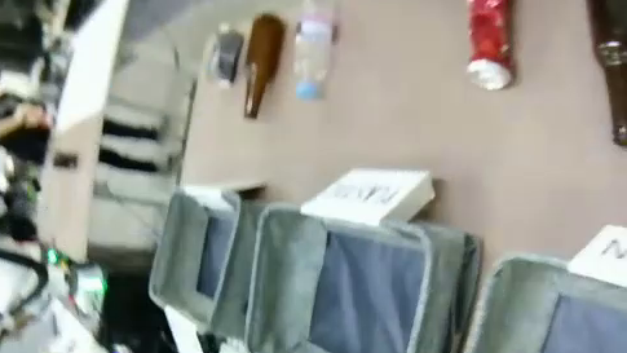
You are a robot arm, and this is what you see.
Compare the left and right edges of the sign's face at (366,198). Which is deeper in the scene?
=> the left edge
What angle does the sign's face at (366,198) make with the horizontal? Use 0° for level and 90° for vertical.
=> 47 degrees
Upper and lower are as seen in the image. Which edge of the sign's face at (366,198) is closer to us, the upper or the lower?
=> the lower edge
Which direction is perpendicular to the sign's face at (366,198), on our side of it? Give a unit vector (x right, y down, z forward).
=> [-0.39, -0.85, -0.36]
